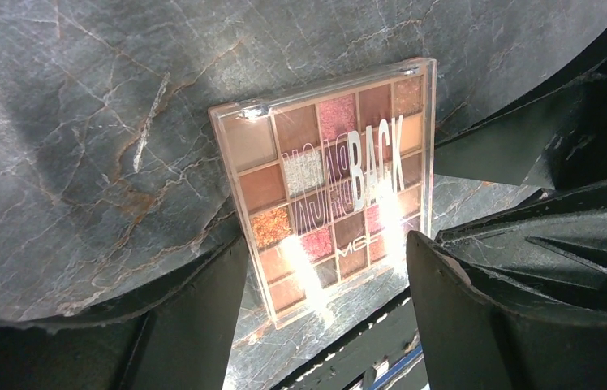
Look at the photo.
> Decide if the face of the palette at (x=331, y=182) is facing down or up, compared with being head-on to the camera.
Down.
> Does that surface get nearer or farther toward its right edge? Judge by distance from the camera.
Farther.
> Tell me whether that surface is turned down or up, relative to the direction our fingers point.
Up.
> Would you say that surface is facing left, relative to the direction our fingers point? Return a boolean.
False
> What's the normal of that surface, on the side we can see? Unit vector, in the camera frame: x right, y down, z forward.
(0.45, 0.37, -0.82)
